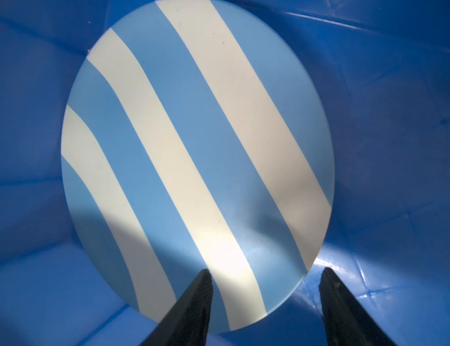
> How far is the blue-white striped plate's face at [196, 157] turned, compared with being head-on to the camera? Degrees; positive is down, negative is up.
3
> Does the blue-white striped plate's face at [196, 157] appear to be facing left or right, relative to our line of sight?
left
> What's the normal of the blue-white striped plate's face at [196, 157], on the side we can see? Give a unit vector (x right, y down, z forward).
[-0.45, 0.10, -0.89]
